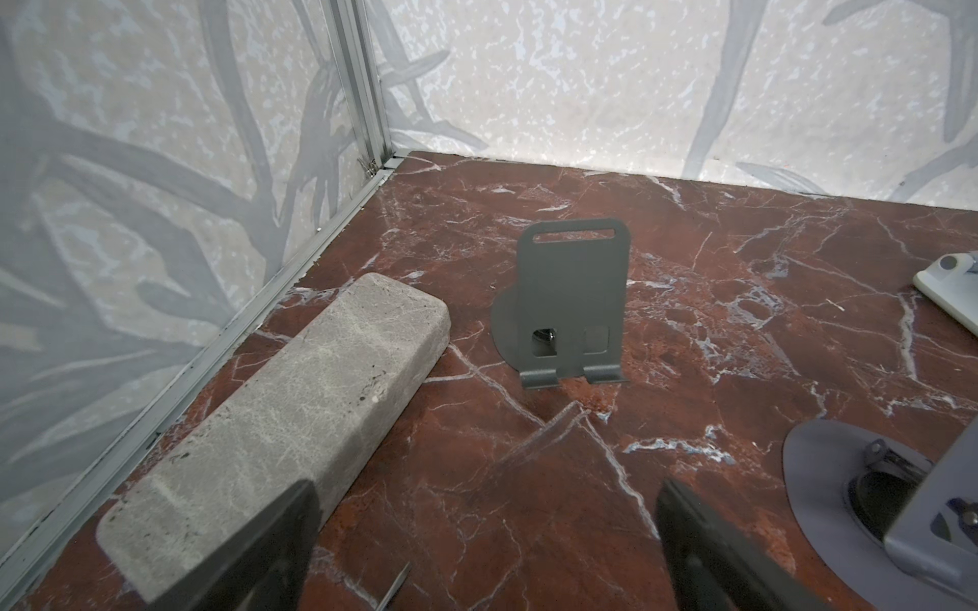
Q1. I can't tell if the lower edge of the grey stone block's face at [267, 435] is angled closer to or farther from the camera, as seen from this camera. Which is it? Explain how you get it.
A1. Normal (right, down, forward): [0.01, -0.68, -0.74]
Result: Closer.

